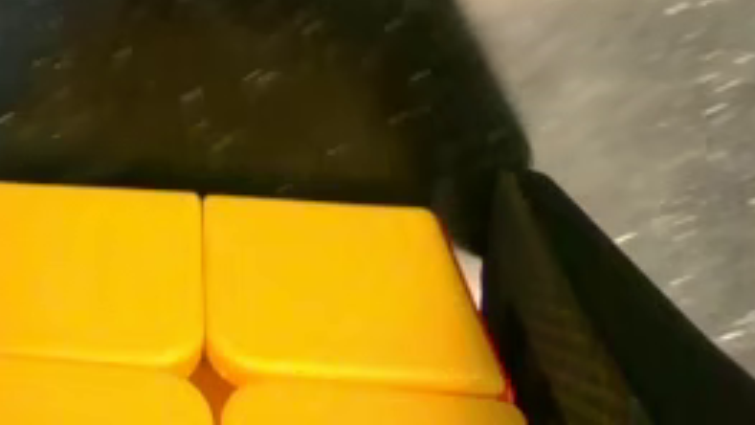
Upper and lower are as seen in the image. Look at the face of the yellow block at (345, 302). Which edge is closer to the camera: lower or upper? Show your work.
Normal (right, down, forward): (0.18, -0.63, -0.75)
Result: The lower edge
